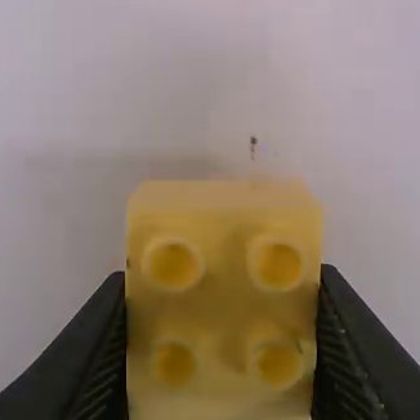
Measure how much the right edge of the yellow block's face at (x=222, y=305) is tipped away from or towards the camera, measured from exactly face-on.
2° away
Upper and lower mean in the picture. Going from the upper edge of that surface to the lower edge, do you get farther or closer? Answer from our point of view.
farther
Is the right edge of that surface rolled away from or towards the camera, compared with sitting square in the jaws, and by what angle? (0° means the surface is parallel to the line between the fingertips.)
1° away
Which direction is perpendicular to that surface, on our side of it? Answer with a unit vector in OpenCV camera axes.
(0.00, 0.20, -0.98)
